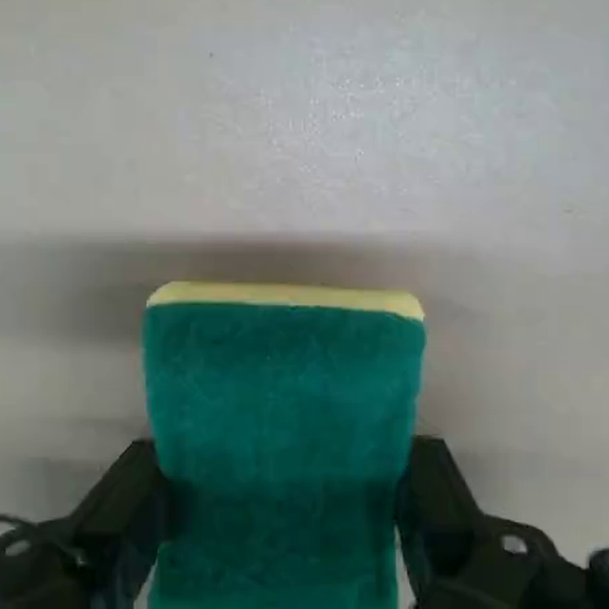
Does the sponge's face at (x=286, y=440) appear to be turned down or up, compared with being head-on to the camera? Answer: down
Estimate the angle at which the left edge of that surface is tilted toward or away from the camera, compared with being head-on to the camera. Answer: away by 2°
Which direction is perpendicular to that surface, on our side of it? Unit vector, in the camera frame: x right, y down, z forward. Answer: x=0.00, y=0.21, z=-0.98
